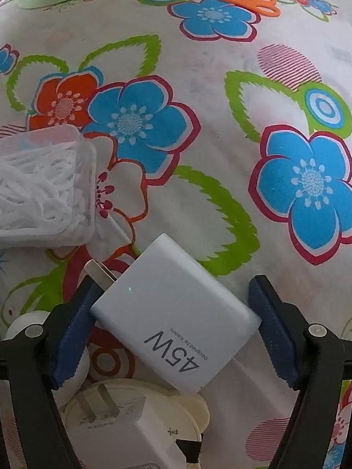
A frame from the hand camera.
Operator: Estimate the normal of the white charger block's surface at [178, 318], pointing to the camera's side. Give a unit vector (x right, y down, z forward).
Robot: x=0.01, y=-0.23, z=-0.97
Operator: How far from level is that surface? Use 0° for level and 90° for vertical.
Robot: 3 degrees.
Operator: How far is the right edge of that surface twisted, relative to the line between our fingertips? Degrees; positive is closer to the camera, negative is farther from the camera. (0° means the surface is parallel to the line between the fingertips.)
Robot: 0
